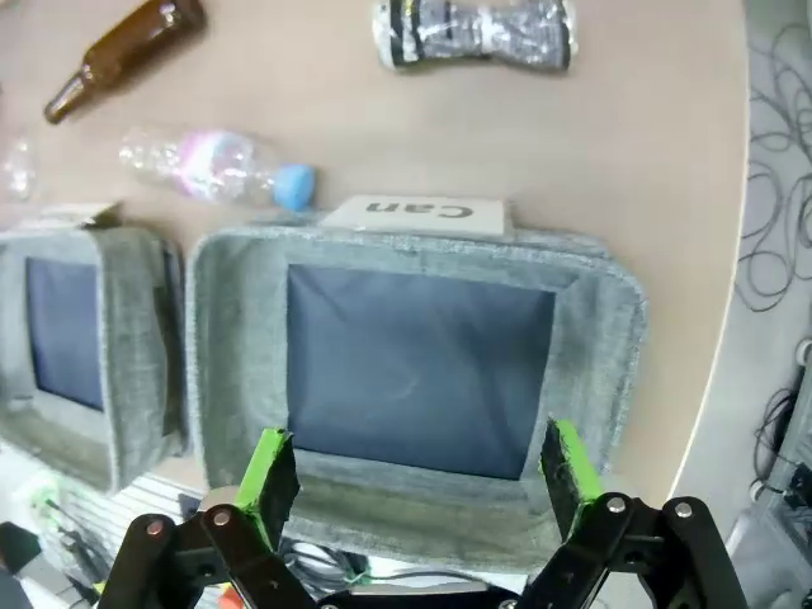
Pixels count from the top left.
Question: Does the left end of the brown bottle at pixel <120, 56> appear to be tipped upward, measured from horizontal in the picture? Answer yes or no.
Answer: No

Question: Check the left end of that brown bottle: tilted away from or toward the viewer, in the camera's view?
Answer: Away from the viewer

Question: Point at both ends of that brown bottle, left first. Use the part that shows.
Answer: <45, 117> and <201, 5>

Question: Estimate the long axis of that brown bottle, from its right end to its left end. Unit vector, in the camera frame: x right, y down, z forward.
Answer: [-0.95, 0.22, 0.23]

